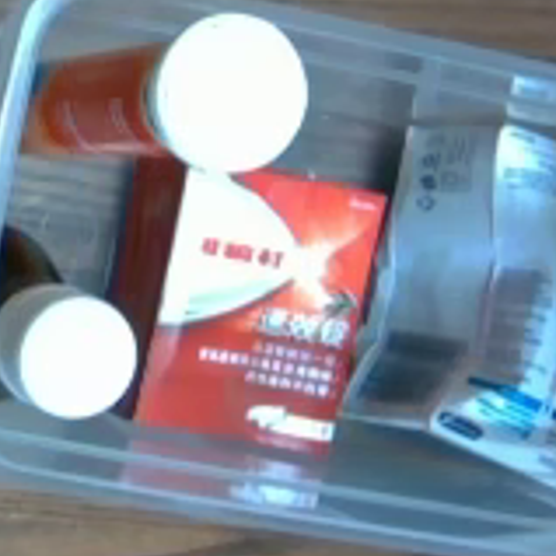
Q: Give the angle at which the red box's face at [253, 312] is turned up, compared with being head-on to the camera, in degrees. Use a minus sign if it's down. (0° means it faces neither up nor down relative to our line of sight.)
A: -11
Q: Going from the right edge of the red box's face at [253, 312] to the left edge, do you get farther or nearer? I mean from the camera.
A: nearer
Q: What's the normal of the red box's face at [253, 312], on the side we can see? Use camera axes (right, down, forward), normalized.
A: [0.57, 0.13, -0.81]
